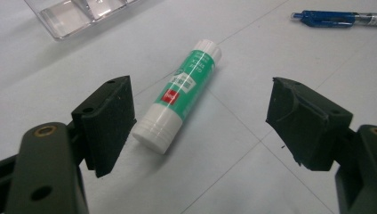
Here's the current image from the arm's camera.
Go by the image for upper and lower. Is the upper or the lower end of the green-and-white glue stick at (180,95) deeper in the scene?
Upper

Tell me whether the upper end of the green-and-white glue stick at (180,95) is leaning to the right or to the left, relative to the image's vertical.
Right

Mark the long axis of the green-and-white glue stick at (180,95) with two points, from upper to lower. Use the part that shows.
(214,44) and (146,145)

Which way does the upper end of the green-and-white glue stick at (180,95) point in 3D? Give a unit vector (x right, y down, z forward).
(0.49, -0.78, 0.39)

